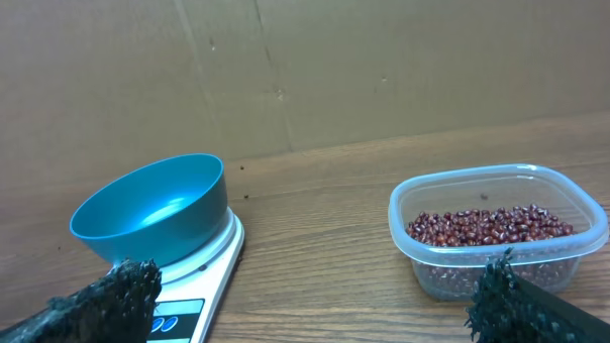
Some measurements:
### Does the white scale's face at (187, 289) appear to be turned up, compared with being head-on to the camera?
Yep.

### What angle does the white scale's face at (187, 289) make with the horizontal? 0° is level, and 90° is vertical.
4 degrees.

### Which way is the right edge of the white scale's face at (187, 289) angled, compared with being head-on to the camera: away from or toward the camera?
Toward.

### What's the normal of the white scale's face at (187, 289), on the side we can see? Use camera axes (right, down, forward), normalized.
(-0.19, -0.83, -0.52)

